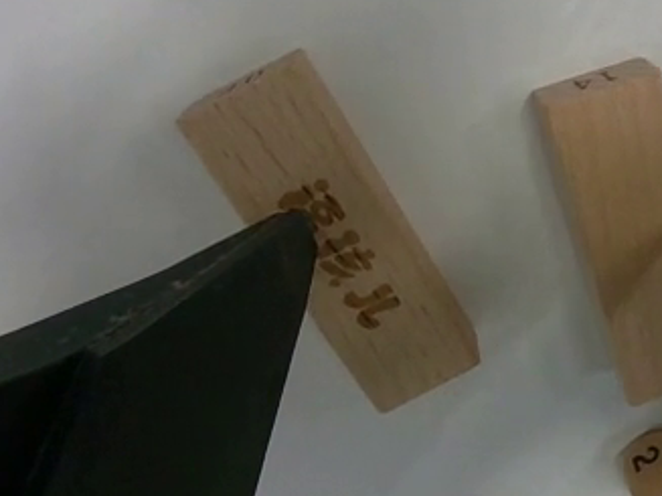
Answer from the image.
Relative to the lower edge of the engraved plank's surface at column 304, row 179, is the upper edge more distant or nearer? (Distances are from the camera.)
Nearer.

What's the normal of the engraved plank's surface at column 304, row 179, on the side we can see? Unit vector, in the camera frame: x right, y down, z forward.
x=-0.09, y=0.38, z=-0.92

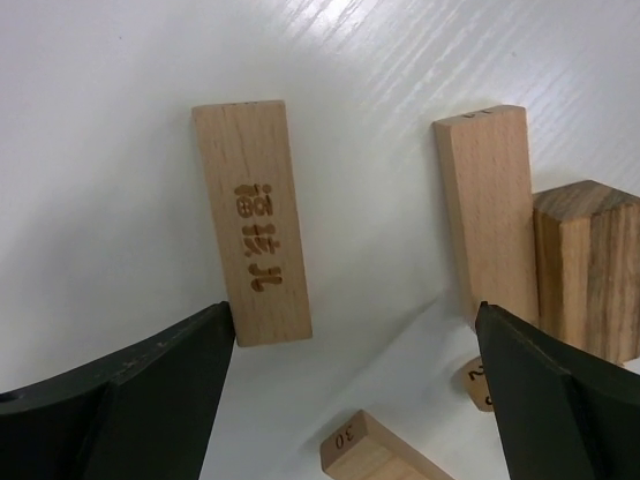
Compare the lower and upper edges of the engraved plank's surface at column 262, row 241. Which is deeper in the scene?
Lower.

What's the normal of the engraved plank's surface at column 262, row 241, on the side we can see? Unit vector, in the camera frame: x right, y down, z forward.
x=0.06, y=0.34, z=-0.94

